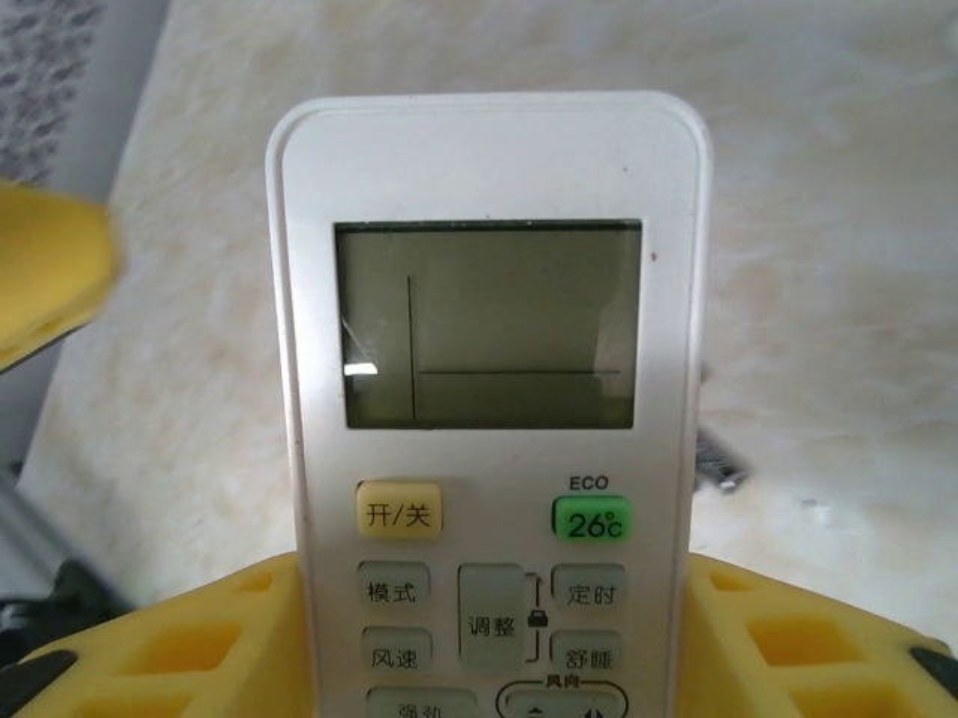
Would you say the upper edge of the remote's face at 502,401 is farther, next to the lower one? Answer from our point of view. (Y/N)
N

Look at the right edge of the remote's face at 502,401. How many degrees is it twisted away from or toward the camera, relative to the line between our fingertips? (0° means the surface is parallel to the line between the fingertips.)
toward the camera by 4°

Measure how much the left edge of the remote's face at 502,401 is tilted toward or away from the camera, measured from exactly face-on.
away from the camera by 2°

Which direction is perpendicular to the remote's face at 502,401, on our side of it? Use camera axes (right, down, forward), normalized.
x=-0.06, y=0.15, z=-0.99

